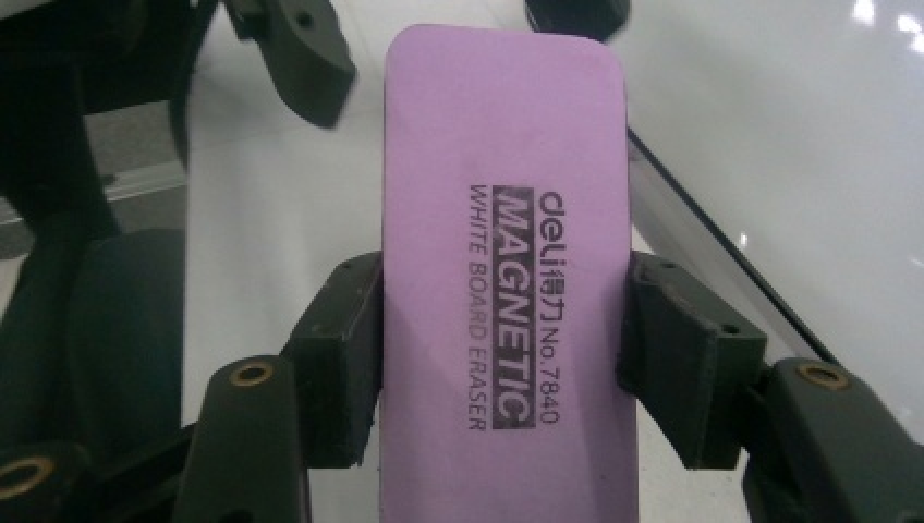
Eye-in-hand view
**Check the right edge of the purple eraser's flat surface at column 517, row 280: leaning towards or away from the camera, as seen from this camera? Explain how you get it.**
Normal (right, down, forward): (0.15, -0.04, -0.99)
Result: Away from the camera

